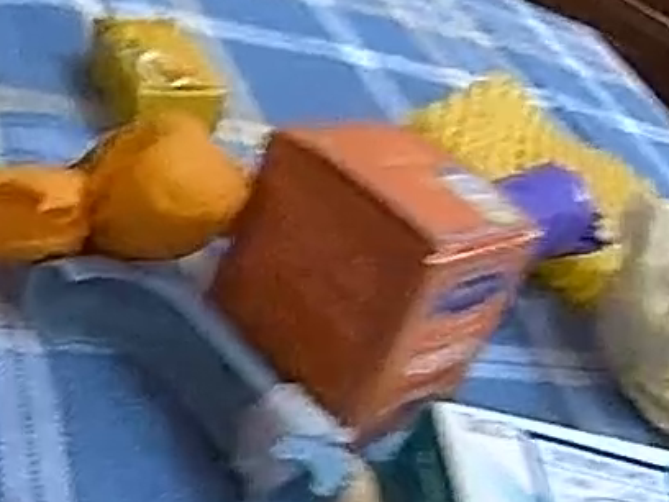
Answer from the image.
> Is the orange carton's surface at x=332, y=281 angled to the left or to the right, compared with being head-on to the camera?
Left.
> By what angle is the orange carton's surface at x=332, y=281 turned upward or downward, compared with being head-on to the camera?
9° down.
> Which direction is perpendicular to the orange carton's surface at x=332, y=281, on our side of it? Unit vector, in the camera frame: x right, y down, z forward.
[-0.50, 0.11, -0.86]
